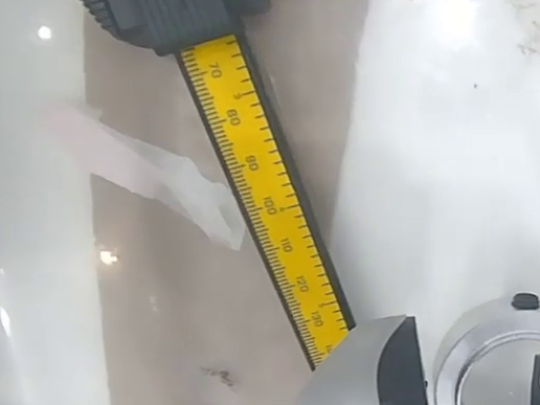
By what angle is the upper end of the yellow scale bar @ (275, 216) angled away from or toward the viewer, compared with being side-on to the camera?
toward the viewer by 4 deg

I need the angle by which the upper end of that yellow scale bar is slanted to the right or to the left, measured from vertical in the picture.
to the left by 22 deg

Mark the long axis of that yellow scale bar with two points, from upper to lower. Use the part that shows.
(205, 41) and (334, 359)

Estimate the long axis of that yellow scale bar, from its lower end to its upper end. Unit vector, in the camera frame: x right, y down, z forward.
[-0.34, -0.94, -0.04]

